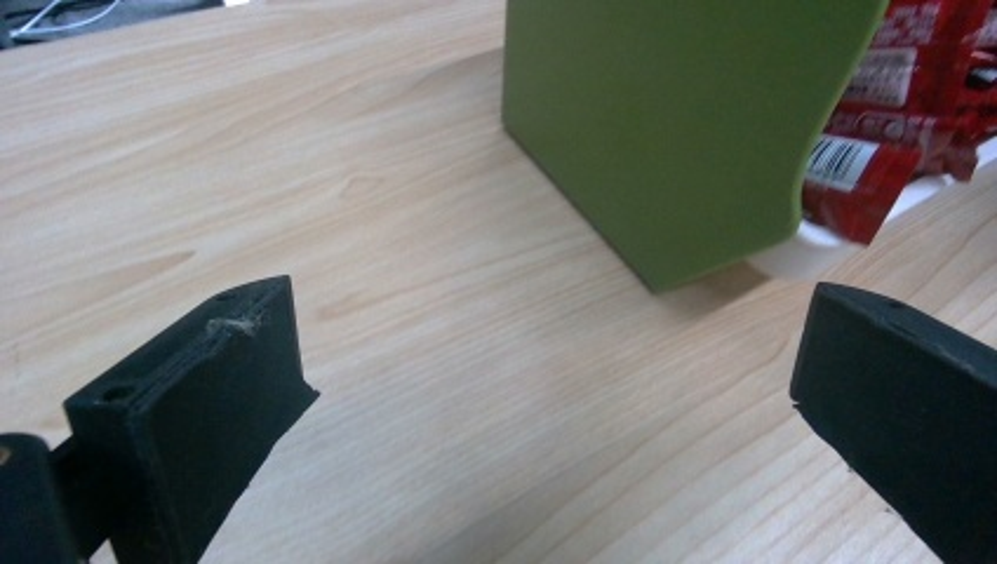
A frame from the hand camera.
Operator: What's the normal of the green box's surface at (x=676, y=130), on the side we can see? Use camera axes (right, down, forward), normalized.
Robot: x=-0.86, y=0.39, z=-0.32
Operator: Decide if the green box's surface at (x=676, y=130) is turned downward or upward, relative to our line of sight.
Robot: Down.
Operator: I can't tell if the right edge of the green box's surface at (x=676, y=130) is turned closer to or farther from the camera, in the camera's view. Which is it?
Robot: Closer.
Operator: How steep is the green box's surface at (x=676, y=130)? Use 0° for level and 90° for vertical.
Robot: 90 degrees.
